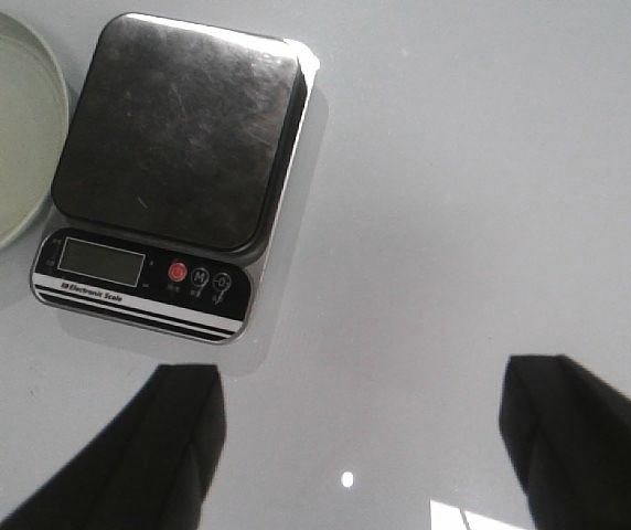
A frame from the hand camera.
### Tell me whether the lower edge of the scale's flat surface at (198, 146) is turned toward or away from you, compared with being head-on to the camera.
toward

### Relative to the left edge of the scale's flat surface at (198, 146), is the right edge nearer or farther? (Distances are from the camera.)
nearer

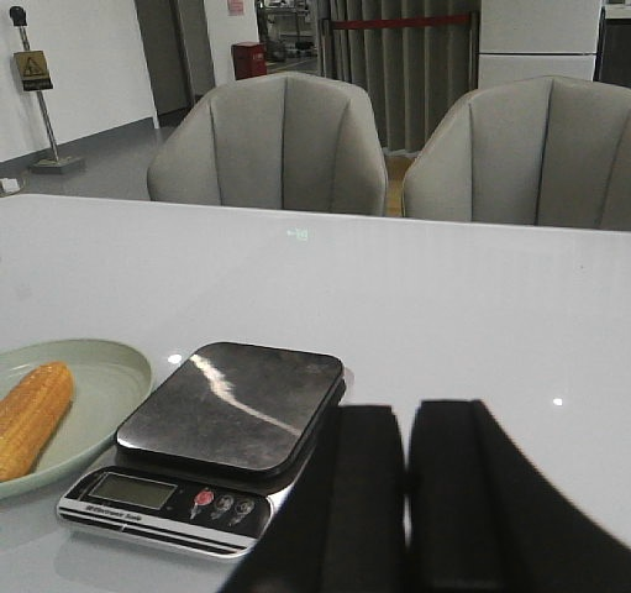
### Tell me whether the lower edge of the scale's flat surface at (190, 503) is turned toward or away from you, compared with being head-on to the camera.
toward

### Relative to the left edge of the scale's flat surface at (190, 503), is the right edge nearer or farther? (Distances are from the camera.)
nearer

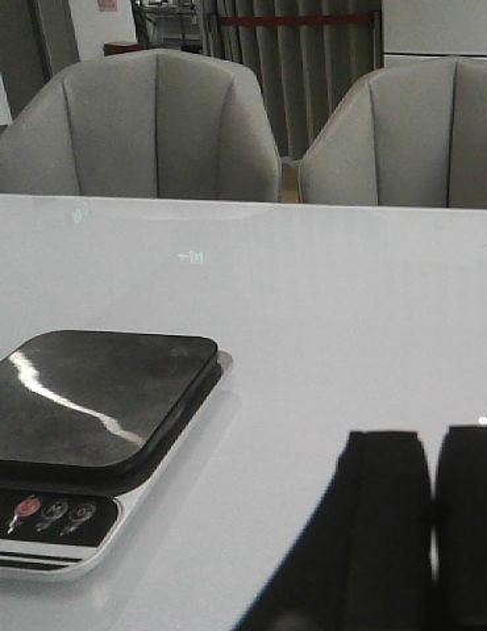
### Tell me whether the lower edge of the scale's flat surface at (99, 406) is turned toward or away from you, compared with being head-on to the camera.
toward

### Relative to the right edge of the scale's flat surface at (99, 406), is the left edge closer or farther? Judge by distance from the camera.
farther

